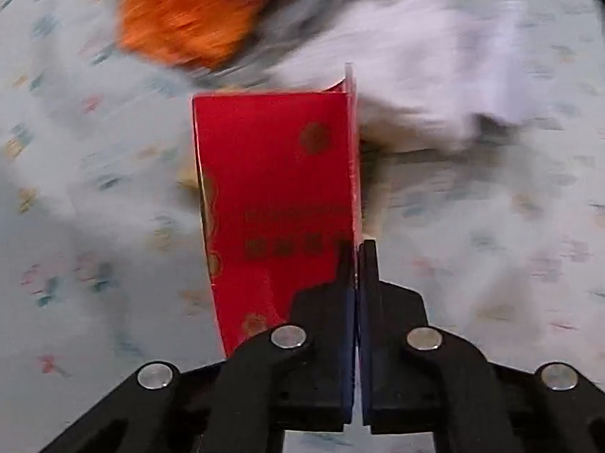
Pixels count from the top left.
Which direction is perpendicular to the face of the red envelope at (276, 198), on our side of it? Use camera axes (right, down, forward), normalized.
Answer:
[-0.06, 0.29, -0.96]
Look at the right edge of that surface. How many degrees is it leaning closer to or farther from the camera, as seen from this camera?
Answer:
Closer by 7°
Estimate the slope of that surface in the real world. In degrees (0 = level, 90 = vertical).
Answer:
33°
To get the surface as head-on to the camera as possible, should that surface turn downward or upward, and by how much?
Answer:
Turn it up by 13°
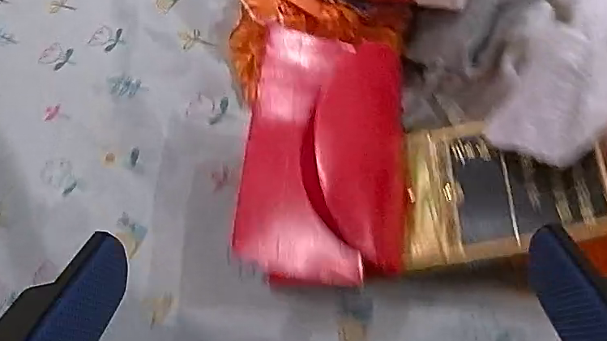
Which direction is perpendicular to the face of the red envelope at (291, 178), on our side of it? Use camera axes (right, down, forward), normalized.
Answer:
[0.28, -0.26, -0.93]
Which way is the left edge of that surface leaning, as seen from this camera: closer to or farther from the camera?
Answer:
Closer
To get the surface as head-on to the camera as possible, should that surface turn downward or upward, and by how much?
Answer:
Turn it down by 14°
